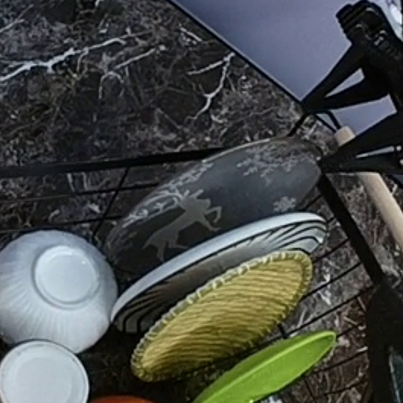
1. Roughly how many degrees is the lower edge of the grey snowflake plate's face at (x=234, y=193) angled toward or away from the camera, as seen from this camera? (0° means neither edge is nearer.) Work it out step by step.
Normal (right, down, forward): (0.26, 0.62, -0.74)
Result: 40° away from the camera
